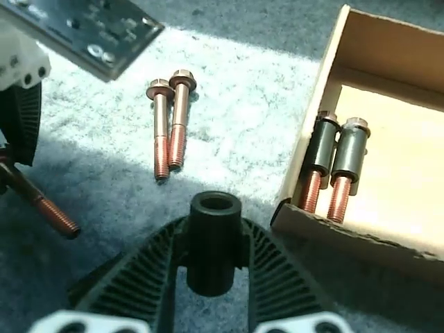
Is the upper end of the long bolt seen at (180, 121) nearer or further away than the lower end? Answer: Further away.
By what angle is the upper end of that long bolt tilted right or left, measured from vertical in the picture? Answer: 6 degrees right.
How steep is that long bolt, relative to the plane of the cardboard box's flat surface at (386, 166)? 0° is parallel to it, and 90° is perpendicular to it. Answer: 5 degrees.
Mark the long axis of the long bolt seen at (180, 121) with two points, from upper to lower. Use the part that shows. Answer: (185, 70) and (175, 169)
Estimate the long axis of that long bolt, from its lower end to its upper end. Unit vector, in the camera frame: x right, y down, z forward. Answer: x=0.04, y=-0.93, z=0.37
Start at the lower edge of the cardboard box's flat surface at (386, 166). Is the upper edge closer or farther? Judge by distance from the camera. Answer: Farther.
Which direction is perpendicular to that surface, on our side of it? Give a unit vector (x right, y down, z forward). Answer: x=0.01, y=-0.44, z=-0.90
